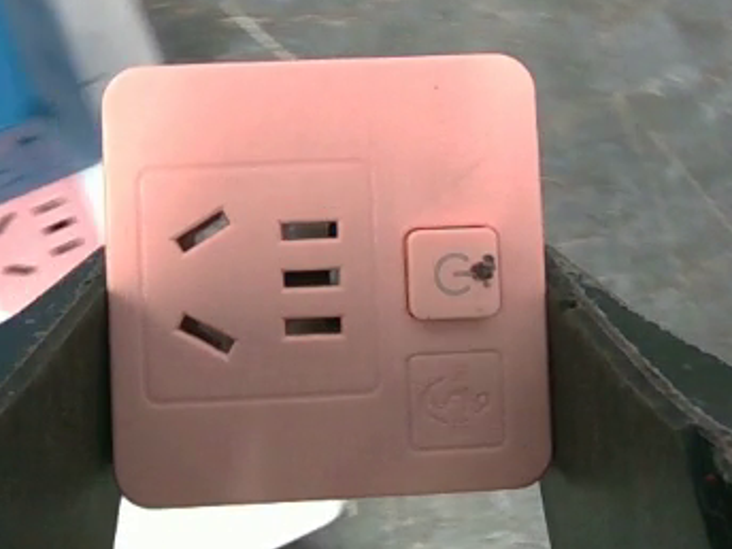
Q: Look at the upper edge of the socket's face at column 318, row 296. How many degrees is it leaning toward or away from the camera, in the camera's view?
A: toward by 5 degrees
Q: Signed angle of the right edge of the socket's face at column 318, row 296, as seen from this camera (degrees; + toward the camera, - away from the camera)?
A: -1
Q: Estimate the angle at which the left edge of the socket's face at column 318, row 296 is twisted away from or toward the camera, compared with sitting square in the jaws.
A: toward by 3 degrees
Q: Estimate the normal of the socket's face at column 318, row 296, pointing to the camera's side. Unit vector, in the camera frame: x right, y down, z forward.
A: (0.07, 0.07, -1.00)
